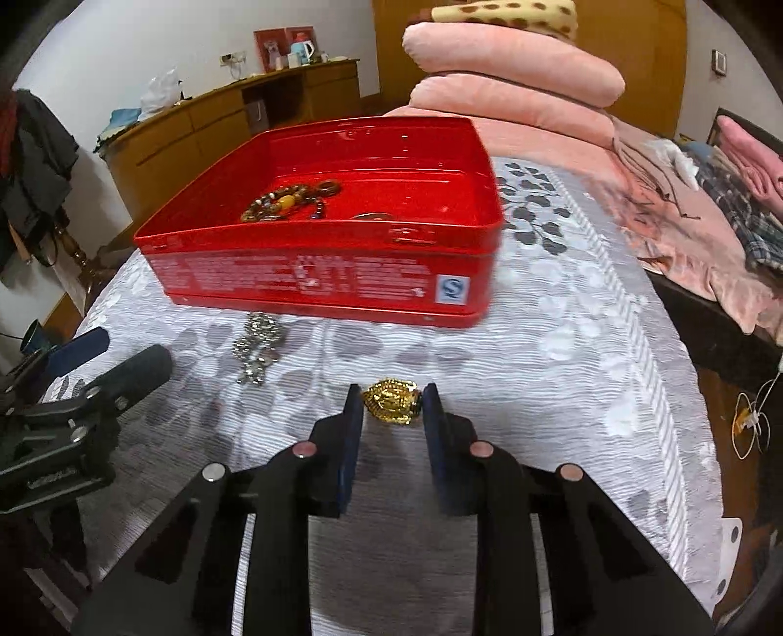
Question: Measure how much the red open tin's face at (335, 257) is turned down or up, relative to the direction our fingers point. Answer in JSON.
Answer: {"direction": "down", "degrees": 36}

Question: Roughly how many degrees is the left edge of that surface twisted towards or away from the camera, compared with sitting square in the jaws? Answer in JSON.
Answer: {"direction": "away", "degrees": 8}

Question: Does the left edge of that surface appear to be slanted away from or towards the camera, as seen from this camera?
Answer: Away

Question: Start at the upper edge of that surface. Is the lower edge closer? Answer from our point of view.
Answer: No

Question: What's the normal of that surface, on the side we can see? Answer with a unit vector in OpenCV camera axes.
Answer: [-0.15, 0.76, -0.64]

